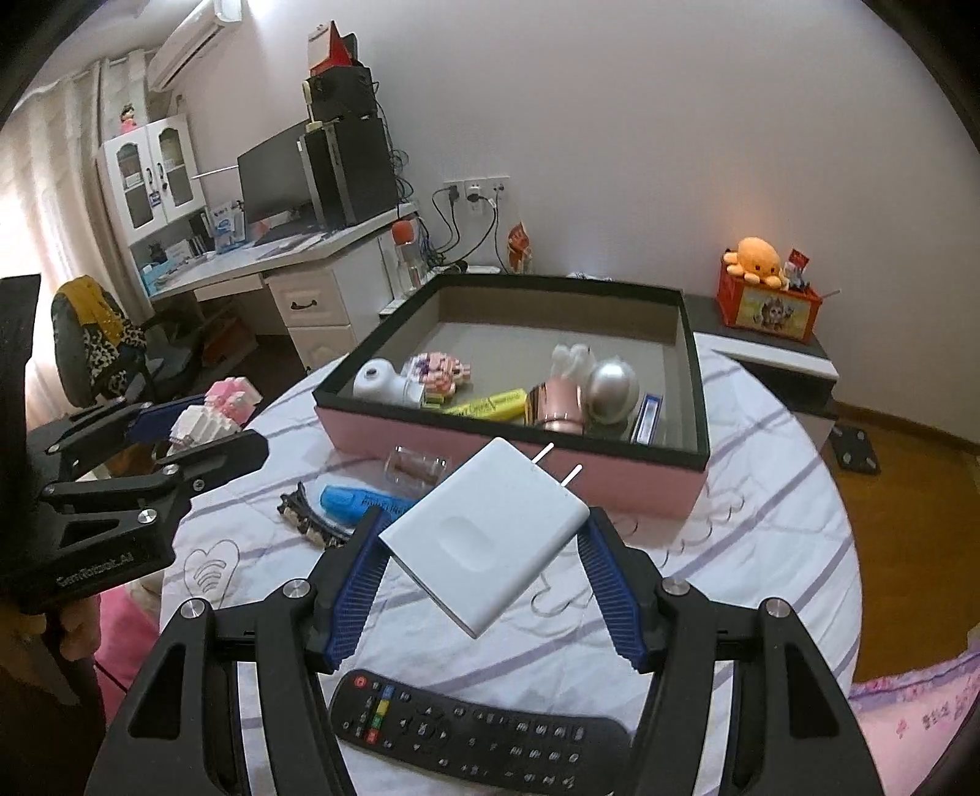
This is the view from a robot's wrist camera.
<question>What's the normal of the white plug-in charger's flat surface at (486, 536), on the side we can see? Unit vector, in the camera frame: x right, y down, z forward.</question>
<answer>(0.03, -0.61, -0.79)</answer>
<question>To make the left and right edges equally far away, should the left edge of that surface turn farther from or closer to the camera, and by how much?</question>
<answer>turn it 2° farther from the camera</answer>
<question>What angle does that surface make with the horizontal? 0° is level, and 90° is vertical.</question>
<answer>15°</answer>
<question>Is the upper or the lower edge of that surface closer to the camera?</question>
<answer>lower</answer>
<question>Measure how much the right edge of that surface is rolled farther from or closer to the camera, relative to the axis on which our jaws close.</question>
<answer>1° farther</answer>
